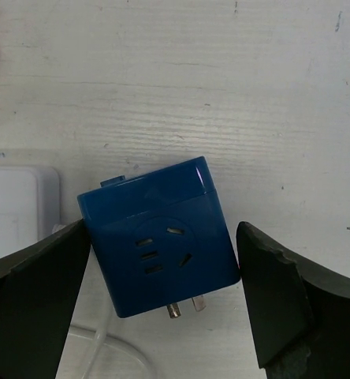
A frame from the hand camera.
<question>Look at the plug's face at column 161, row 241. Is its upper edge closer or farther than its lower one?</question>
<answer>closer</answer>
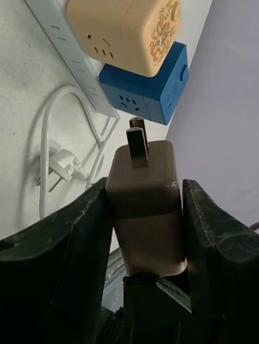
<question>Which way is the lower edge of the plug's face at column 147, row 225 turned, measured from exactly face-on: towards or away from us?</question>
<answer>away</answer>
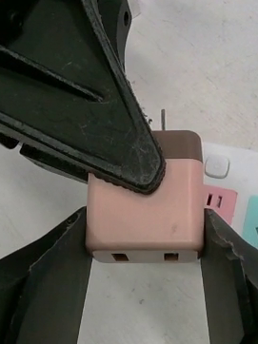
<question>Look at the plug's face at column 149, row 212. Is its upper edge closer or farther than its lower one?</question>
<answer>farther</answer>
